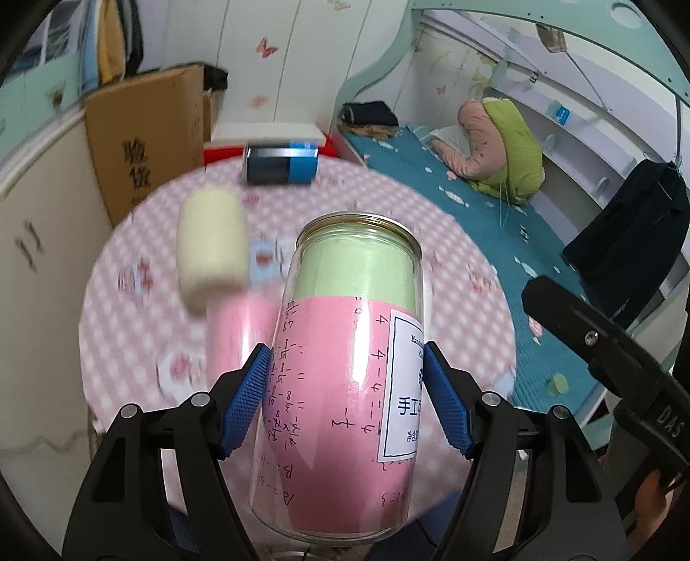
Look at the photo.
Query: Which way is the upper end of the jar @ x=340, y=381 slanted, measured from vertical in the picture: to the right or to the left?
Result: to the right
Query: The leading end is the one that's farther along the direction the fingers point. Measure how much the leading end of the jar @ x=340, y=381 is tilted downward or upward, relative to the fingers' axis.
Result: upward by 45 degrees
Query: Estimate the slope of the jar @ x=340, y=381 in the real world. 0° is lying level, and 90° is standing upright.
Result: 12 degrees
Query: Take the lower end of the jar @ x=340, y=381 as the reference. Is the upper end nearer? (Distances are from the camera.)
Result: no
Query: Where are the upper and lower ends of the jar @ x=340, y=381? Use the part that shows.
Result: x=363, y=212 and x=316, y=543
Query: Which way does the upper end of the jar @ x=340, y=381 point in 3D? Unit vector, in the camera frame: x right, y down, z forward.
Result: (0.13, -0.86, 0.49)
